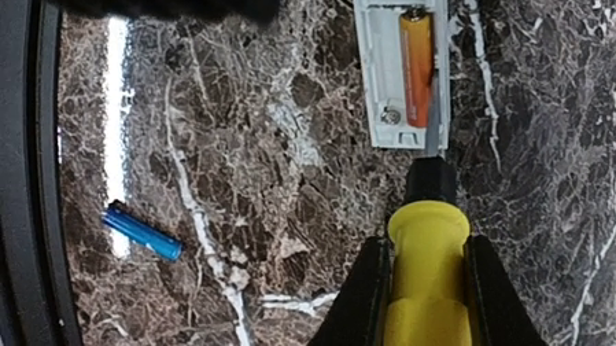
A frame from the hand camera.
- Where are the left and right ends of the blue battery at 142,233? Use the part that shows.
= 105,211 and 180,253
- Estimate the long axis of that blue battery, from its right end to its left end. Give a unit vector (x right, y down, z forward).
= x=-0.88, y=-0.43, z=-0.22
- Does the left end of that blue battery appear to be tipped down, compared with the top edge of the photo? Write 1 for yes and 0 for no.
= 0
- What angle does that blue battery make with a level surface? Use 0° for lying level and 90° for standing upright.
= 1 degree
